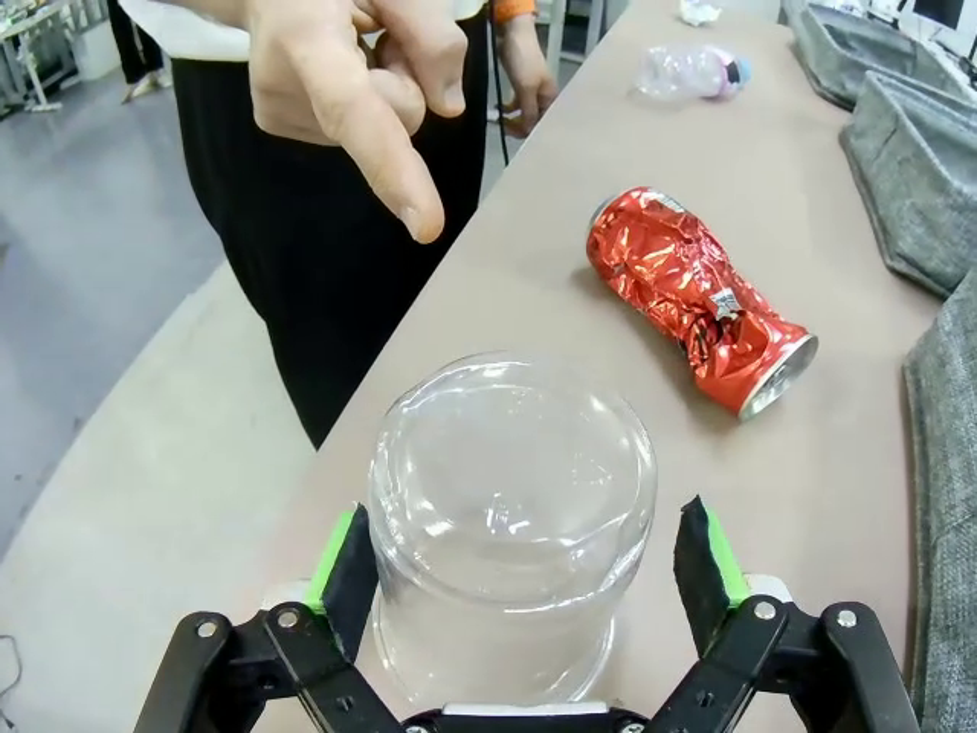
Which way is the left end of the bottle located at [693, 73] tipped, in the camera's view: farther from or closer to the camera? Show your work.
Ends: left [636, 72]; right [750, 75]
Axis, right to left (right, down, forward): (-0.92, 0.27, -0.27)
Result: closer to the camera
